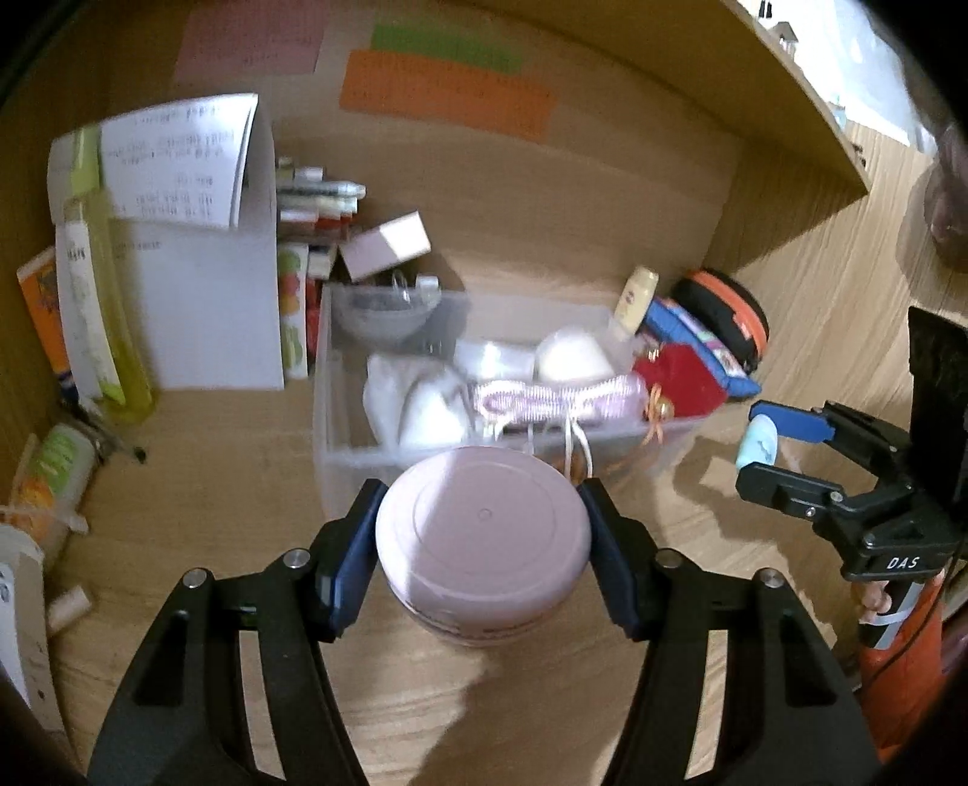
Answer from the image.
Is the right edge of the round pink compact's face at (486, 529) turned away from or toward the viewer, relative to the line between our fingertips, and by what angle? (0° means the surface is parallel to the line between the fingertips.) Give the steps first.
Normal (right, down, forward): x=0.05, y=-0.77, z=-0.64
Line between the fingertips: x=1.00, y=0.01, z=0.01
Result: away by 2°

